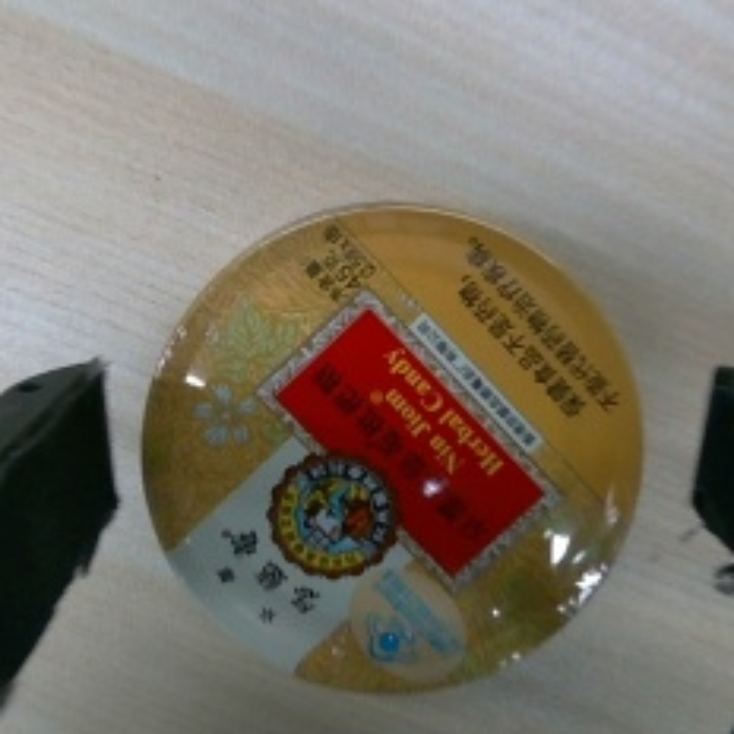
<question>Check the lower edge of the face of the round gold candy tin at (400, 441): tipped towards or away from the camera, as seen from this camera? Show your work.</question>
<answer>Normal (right, down, forward): [0.06, 0.14, -0.99]
Result: Away</answer>
